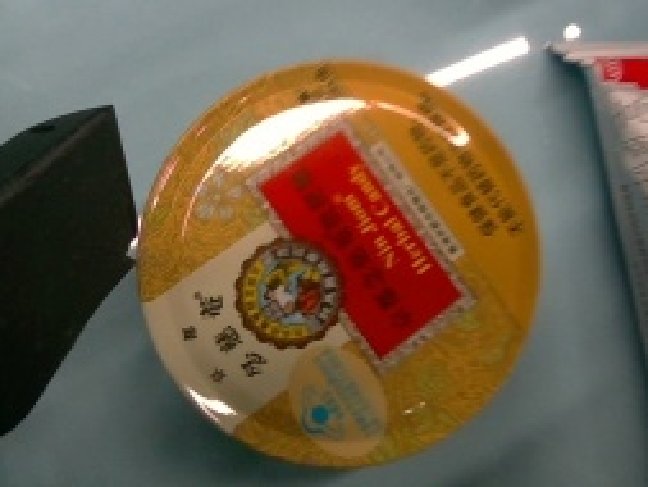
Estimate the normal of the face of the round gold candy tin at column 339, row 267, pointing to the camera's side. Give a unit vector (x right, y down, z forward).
(0.02, -0.05, -1.00)
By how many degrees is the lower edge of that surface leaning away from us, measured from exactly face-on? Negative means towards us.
0
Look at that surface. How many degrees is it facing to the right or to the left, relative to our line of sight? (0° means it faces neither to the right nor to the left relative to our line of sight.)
right by 3°
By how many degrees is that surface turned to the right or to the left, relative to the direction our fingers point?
right by 7°
